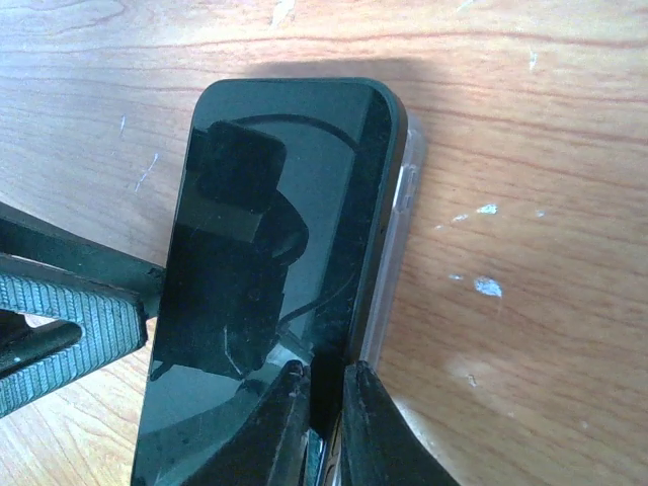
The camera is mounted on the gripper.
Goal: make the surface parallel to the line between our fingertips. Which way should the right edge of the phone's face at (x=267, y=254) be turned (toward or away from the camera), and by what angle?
turn it away from the camera by 31 degrees

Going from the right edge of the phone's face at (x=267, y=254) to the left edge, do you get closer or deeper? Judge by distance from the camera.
deeper

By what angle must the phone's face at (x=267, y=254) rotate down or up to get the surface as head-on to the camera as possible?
turn it down by 2 degrees

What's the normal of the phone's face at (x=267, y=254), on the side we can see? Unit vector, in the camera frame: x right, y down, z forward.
(-0.53, -0.05, -0.85)

